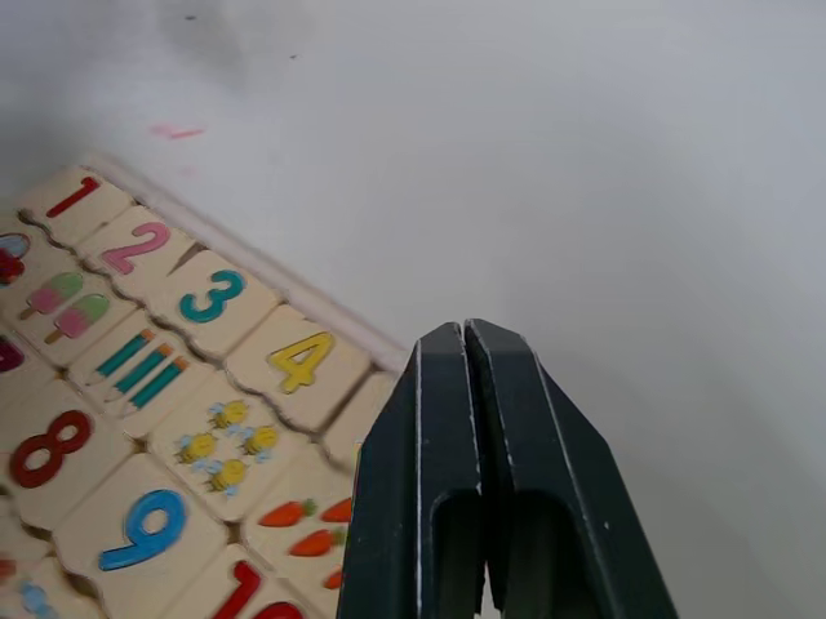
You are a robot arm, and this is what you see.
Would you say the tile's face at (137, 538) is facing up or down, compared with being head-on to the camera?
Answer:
up
